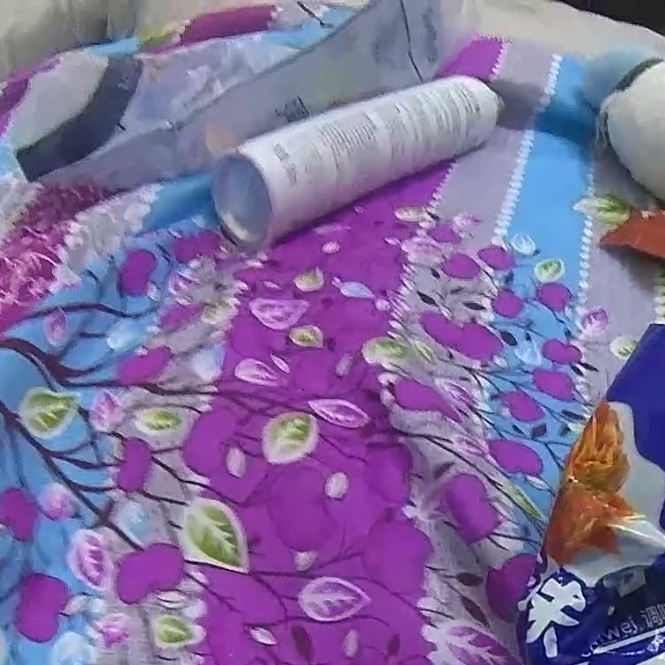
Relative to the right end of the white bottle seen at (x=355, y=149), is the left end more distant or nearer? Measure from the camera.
Nearer.
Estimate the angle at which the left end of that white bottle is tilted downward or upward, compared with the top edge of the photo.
Down by 22 deg.
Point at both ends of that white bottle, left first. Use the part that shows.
(x=218, y=215) and (x=500, y=99)
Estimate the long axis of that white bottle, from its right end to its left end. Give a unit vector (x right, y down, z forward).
[-0.68, 0.47, -0.56]
